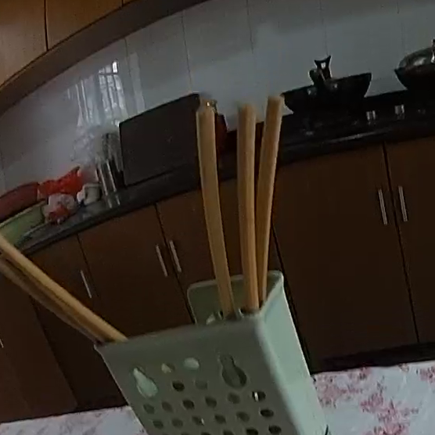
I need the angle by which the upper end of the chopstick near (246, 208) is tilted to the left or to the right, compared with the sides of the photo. To the left by 2 degrees.
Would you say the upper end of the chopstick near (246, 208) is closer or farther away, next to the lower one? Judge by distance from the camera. Closer.
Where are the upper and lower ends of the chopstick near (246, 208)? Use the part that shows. (247, 104) and (253, 312)
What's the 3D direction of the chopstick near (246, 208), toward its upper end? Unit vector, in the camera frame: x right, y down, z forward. [-0.10, -0.83, -0.55]
